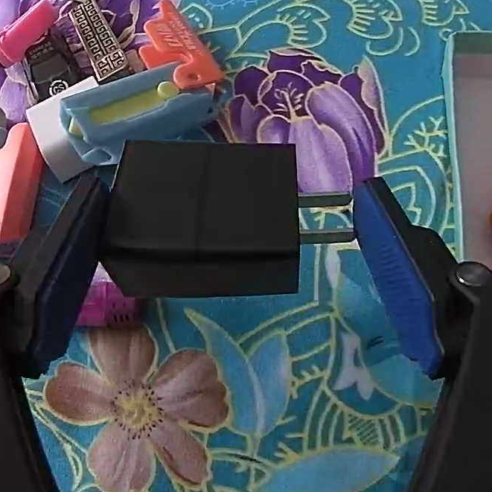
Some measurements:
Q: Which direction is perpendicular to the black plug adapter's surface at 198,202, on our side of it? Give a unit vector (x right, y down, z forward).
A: [-0.04, -0.33, -0.94]
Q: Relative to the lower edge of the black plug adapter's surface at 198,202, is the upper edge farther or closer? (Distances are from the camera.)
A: farther
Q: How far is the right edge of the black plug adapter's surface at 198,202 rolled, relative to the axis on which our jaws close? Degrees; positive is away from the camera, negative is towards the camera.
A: -4
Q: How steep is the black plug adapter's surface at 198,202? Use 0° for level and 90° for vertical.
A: 5 degrees
